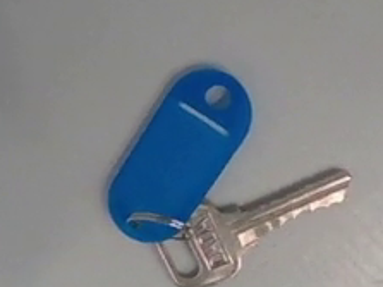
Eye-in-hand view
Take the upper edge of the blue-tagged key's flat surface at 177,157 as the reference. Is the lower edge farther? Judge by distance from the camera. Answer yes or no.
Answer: Yes
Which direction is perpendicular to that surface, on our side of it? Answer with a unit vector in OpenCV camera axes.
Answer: (-0.04, 0.23, -0.97)
